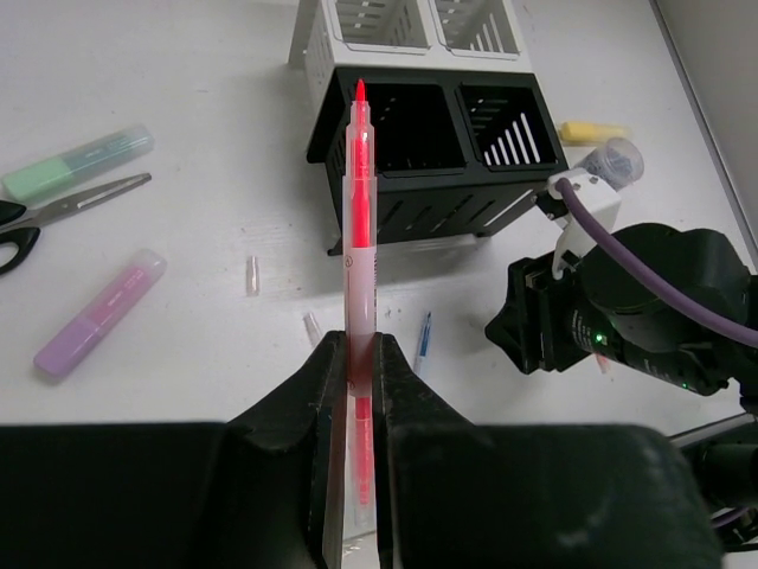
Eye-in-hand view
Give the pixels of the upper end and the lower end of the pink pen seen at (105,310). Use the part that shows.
(158,255) and (46,372)

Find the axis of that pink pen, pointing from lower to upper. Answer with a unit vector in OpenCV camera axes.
(0.48, -0.74, 0.47)

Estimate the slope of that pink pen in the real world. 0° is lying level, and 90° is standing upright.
4°

